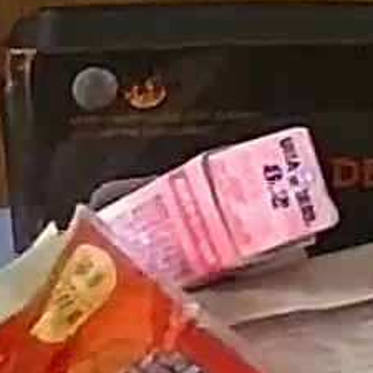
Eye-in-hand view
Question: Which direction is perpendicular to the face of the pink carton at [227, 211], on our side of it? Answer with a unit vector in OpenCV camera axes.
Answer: (-0.18, -0.22, -0.96)

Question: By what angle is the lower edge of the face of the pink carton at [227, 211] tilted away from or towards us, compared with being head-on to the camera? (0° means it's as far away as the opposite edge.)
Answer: towards by 12°

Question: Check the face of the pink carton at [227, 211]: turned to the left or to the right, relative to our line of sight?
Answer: left

